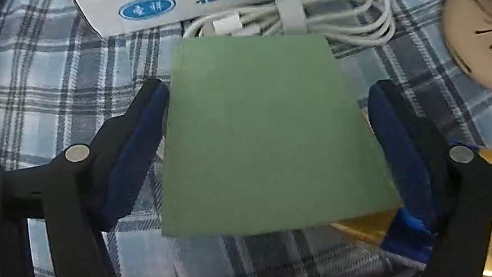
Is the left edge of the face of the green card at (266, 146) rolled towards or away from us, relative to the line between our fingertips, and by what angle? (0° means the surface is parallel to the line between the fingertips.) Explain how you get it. Normal (right, down, forward): x=0.05, y=-0.54, z=-0.84
Line between the fingertips: x=1.00, y=0.01, z=-0.05
Result: Towards by 5 degrees.
